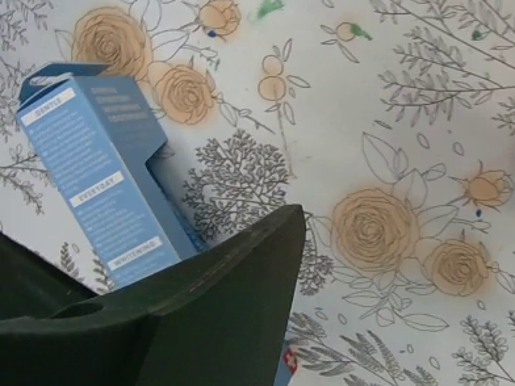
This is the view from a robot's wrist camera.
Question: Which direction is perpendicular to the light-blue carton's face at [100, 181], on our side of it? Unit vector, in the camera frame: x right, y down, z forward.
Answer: (-0.40, 0.23, -0.89)

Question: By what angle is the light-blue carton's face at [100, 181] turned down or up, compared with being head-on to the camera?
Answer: 15 degrees down

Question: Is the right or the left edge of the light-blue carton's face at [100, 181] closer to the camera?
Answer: the right edge

